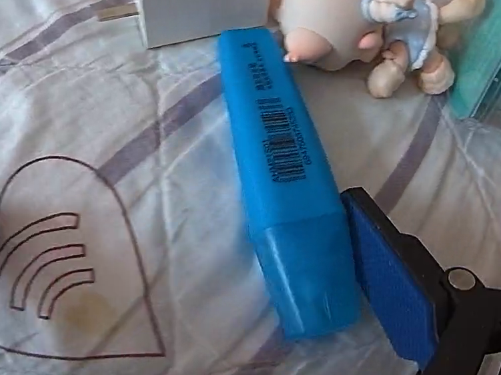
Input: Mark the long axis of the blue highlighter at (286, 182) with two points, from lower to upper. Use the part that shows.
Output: (319, 339) and (241, 25)
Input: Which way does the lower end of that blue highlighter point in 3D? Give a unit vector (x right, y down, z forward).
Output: [0.19, 0.90, -0.39]
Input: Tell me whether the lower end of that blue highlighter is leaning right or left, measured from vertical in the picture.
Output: Right
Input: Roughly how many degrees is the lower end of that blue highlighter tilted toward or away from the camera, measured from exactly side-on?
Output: Toward the camera by 27 deg
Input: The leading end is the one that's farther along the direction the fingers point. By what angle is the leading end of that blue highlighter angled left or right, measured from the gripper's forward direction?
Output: Left by 5 deg
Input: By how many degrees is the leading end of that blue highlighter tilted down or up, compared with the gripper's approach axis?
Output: Up by 34 deg
